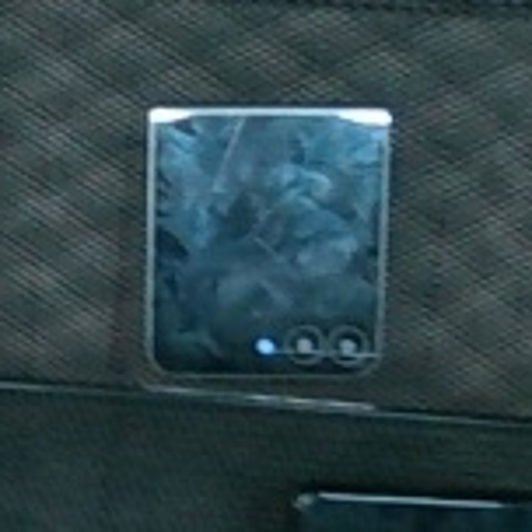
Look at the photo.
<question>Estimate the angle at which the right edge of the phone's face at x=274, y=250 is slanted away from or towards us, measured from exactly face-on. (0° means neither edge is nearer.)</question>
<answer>4° away from us.</answer>
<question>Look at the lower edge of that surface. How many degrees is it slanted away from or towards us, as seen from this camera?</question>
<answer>4° away from us.</answer>
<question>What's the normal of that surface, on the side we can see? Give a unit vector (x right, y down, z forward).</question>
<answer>(0.06, 0.08, -1.00)</answer>
